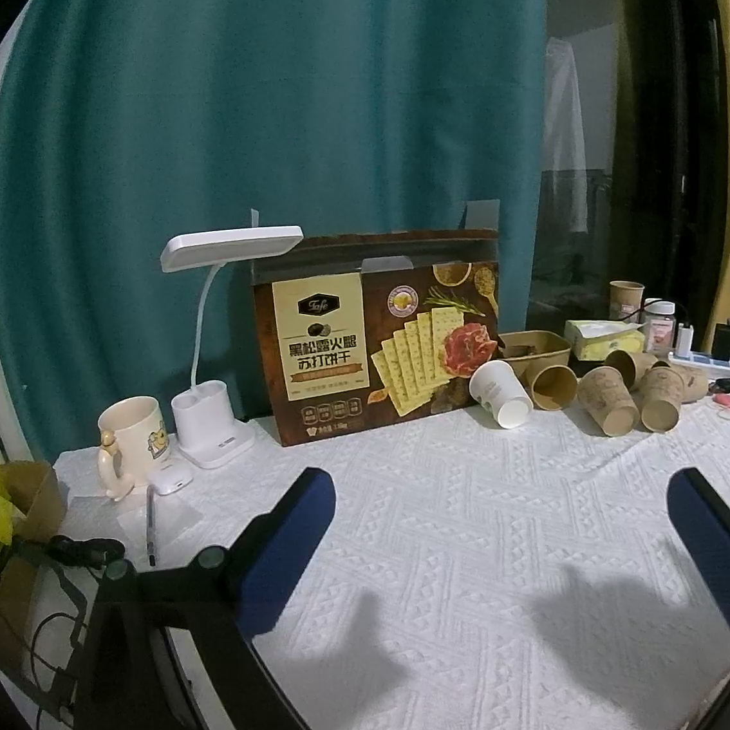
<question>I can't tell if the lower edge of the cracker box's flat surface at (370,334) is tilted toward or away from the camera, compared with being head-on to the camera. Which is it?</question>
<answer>Away from the camera</answer>
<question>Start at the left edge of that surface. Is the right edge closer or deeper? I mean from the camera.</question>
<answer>Deeper</answer>
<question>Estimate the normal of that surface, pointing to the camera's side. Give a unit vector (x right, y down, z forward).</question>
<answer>[0.22, 0.32, -0.92]</answer>
